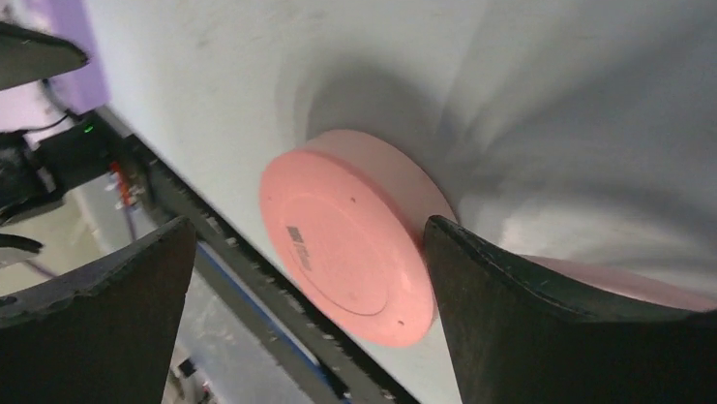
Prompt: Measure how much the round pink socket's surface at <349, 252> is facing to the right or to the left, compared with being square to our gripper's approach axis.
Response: 44° left.

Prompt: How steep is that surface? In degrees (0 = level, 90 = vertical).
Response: 2°.

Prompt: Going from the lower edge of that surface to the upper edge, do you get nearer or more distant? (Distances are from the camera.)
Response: Nearer.

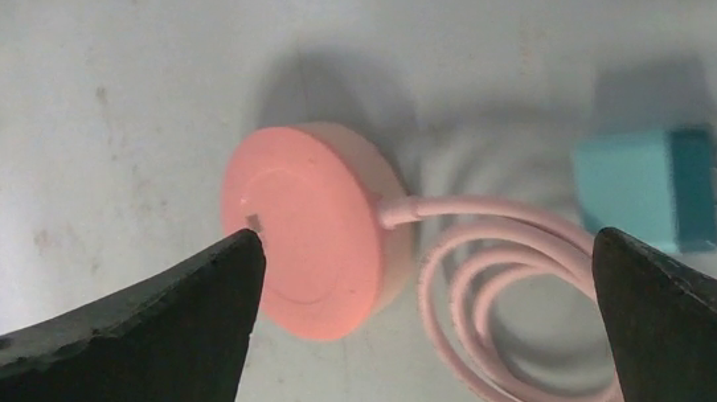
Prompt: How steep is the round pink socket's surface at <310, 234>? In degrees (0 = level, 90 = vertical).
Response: 4°.

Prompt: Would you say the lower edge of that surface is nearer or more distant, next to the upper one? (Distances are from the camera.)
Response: More distant.

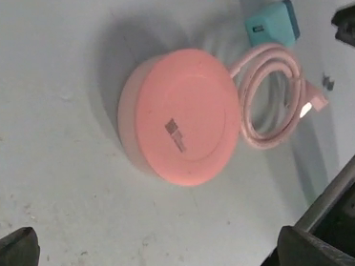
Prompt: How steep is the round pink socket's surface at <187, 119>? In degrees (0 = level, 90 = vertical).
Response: 5°.

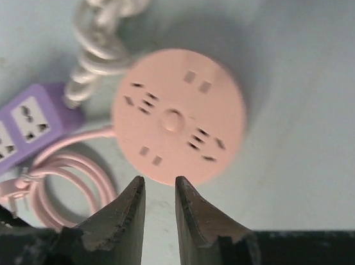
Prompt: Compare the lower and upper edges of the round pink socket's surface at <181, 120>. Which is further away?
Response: Lower.

